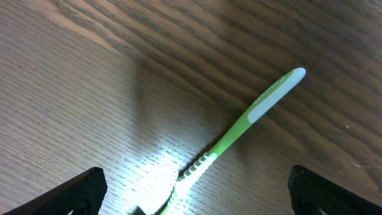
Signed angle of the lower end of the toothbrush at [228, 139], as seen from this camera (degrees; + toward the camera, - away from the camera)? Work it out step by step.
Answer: Ends: lower [157, 210]; upper [300, 65]
Axis, upper to lower (right, down, forward): (-0.68, 0.73, 0.11)
Result: -7
